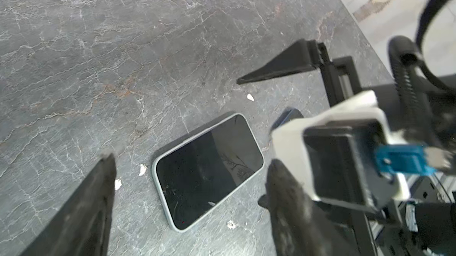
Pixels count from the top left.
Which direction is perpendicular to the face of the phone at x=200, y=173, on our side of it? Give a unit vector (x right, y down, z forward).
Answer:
(0.54, -0.17, -0.82)
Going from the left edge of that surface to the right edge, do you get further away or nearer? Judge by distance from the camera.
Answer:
Further away.
